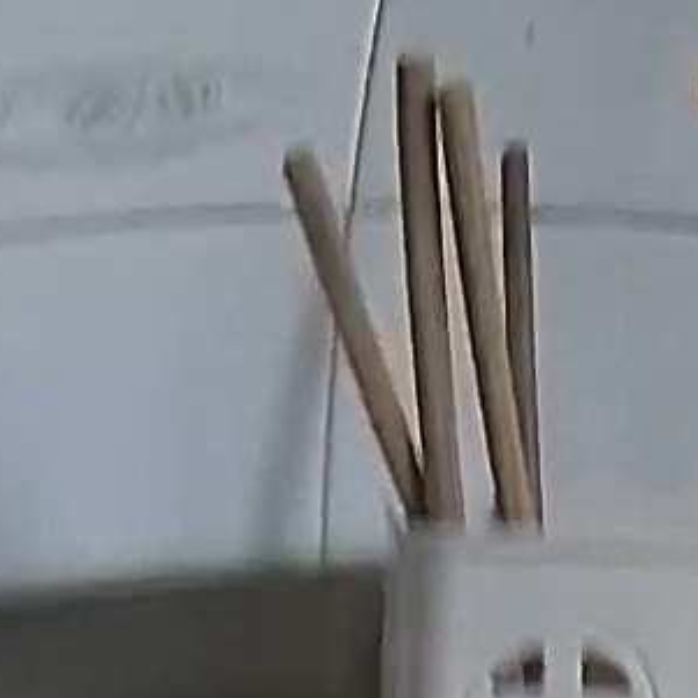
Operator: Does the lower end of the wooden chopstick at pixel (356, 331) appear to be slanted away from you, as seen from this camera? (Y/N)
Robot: Y
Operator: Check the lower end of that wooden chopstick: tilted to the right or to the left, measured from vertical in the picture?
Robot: right
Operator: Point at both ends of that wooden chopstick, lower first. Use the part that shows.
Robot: (422, 513) and (295, 151)
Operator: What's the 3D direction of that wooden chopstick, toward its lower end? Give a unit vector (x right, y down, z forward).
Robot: (0.35, 0.91, 0.24)
